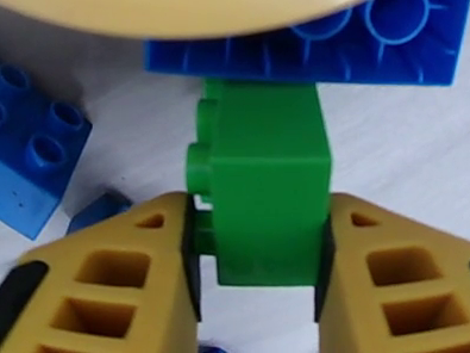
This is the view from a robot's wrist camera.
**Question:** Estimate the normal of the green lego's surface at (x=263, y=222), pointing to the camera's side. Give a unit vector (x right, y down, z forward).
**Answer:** (-0.04, 0.56, -0.83)

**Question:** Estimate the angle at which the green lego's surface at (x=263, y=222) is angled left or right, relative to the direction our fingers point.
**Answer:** left by 2 degrees

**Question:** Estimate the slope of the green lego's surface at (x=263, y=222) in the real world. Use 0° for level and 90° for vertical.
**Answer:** 5 degrees

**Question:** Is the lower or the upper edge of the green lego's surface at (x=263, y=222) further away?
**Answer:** the lower edge

